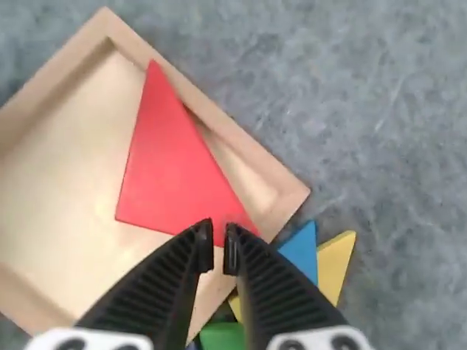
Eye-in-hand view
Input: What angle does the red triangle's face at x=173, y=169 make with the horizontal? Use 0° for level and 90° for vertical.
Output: 3°.
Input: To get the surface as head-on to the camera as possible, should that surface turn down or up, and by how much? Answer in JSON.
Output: {"turn": "down", "degrees": 2}
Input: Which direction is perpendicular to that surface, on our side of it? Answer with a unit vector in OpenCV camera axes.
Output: [0.10, -0.02, -0.99]
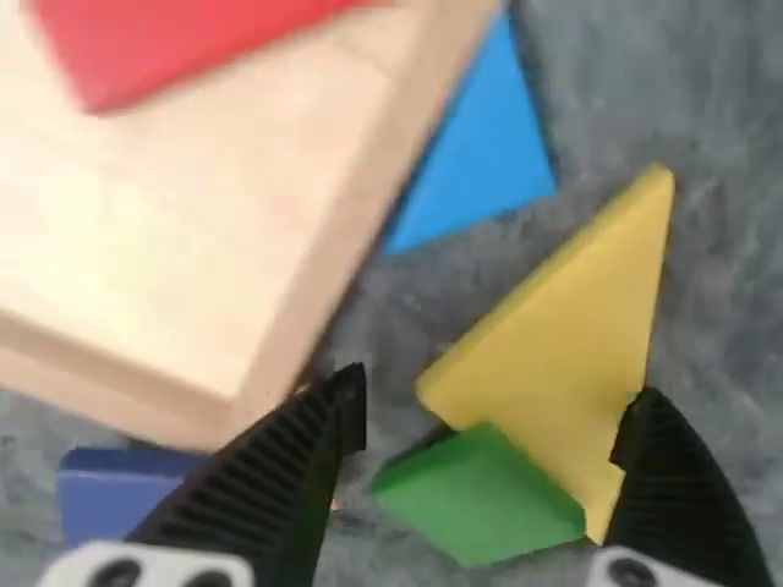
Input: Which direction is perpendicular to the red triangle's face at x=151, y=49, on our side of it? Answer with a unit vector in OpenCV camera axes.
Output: [0.07, 0.34, -0.94]
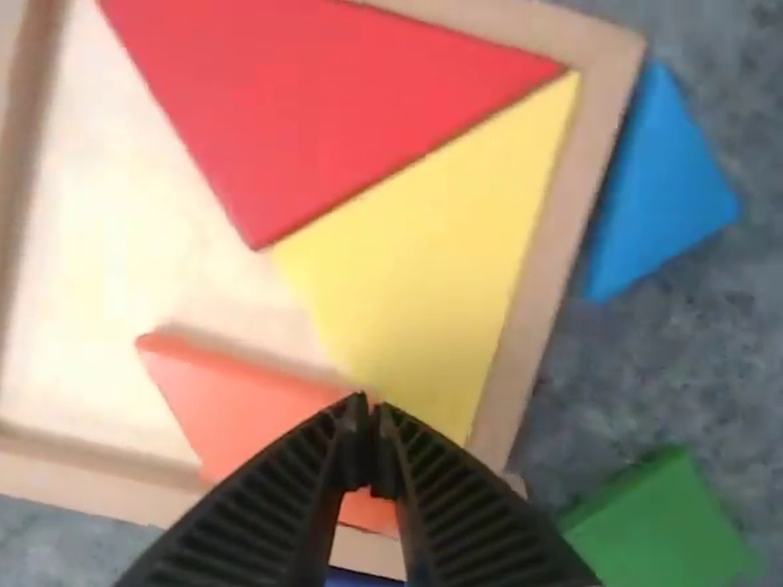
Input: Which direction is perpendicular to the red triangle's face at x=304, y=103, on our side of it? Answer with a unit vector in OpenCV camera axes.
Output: [0.00, 0.12, -0.99]
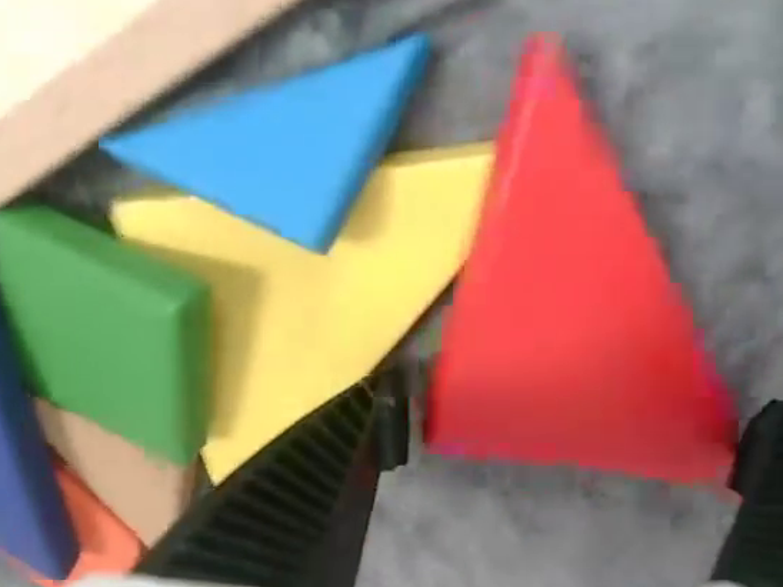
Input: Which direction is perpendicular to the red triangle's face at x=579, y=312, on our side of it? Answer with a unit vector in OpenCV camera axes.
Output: [-0.02, 0.46, -0.89]
